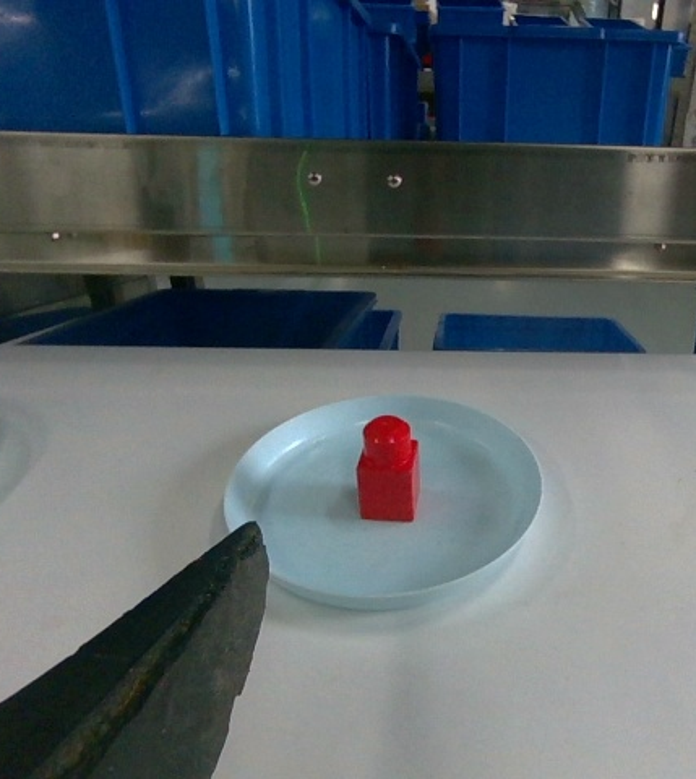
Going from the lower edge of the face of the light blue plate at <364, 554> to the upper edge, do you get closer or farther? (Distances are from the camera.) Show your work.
Normal (right, down, forward): [-0.08, -0.85, -0.52]
Result: farther
